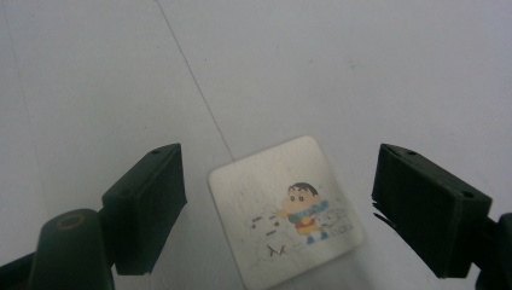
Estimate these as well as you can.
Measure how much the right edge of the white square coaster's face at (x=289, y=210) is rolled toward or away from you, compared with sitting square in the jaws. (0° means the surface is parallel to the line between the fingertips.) Toward me by 1 degree
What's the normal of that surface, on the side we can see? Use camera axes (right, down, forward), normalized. [-0.01, -0.28, -0.96]
